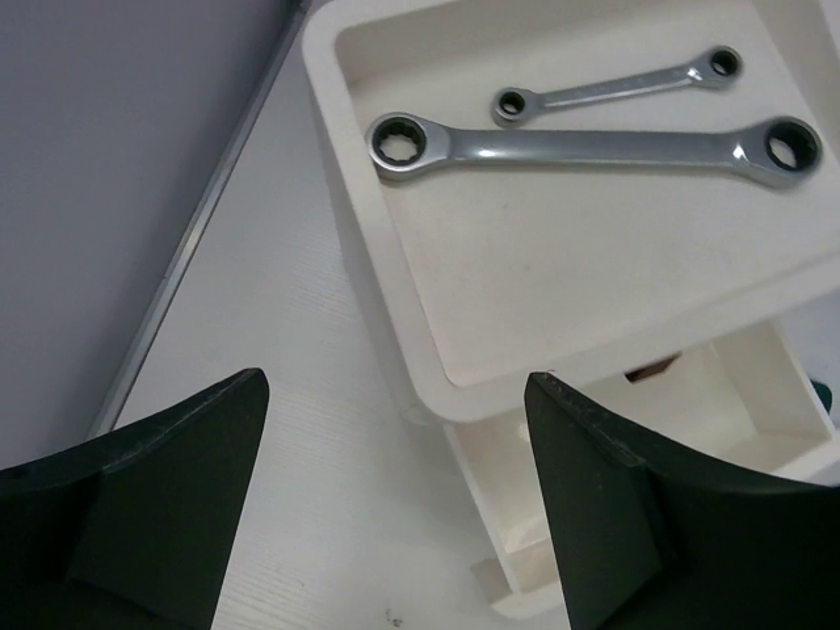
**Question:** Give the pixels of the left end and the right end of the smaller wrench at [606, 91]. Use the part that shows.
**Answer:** [491, 113] and [742, 65]

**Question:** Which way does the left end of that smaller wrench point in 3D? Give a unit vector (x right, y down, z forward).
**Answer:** (-0.96, 0.24, -0.14)

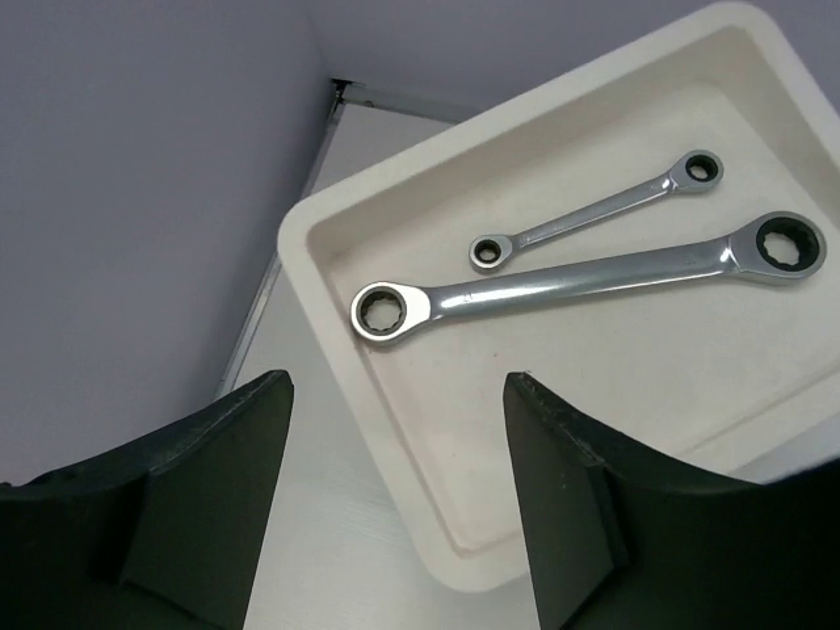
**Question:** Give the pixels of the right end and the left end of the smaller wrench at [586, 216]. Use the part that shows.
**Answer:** [722, 163] and [470, 260]

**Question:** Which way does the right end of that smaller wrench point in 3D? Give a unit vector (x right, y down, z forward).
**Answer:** (0.93, -0.36, 0.03)

